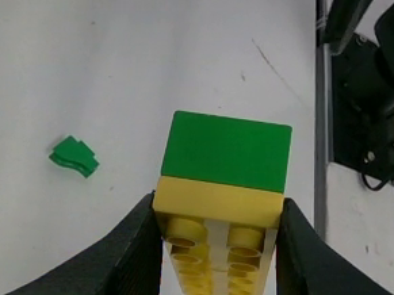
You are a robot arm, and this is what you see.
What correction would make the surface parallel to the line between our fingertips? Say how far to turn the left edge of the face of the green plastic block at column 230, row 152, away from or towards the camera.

Turn it away from the camera by 1 degree.

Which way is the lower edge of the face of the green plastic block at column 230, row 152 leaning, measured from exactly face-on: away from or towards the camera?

Towards the camera.

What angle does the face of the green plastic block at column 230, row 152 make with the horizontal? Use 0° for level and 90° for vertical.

28 degrees.

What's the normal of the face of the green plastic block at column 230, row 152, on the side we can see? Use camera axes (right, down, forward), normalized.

(-0.05, -0.48, -0.88)

